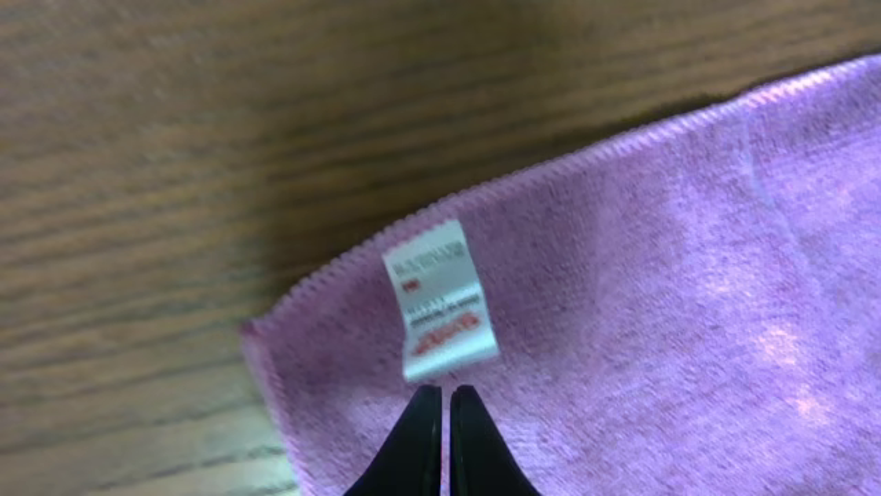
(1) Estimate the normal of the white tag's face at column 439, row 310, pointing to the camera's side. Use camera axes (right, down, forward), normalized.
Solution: [0.07, 0.00, -1.00]
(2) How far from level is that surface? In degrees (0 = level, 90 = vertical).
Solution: 3 degrees
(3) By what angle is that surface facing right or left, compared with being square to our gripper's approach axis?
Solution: 5 degrees right
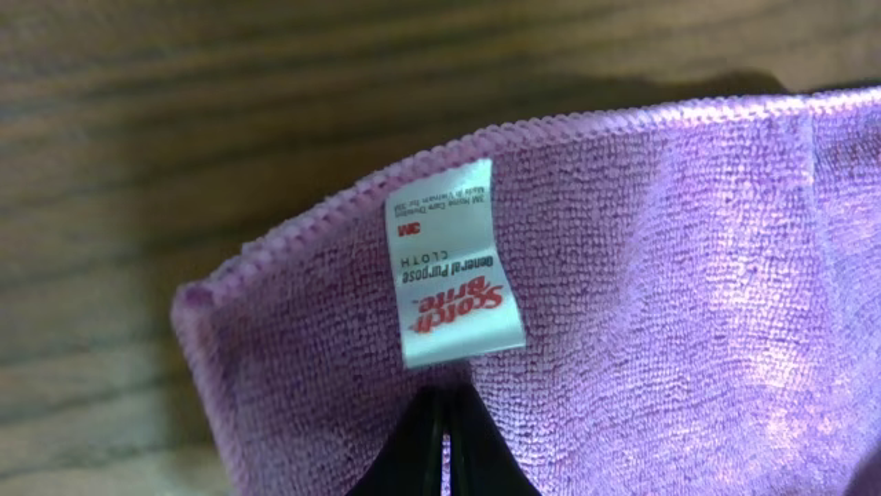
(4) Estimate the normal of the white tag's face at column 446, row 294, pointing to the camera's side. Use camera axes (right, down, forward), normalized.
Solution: [0.20, 0.03, -0.98]
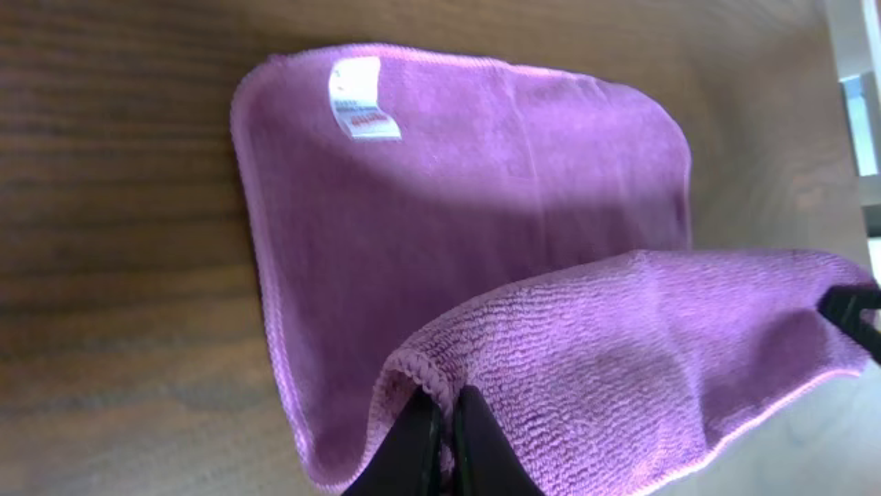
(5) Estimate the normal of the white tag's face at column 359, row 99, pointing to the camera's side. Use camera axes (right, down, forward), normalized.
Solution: [0.59, -0.05, -0.81]
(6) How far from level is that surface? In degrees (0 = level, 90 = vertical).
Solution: 3 degrees
